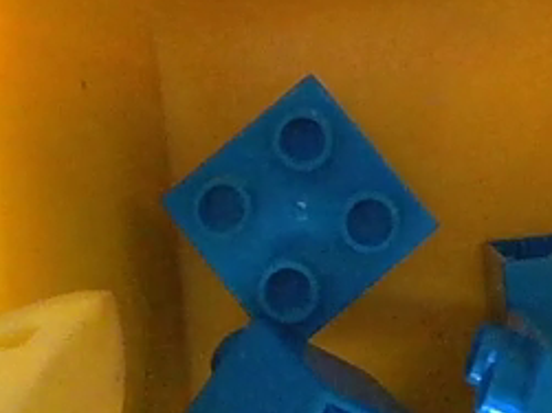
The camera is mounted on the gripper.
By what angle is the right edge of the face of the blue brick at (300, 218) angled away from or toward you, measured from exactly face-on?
6 degrees toward
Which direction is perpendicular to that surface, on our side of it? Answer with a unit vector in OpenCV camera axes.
(-0.13, 0.01, -0.99)
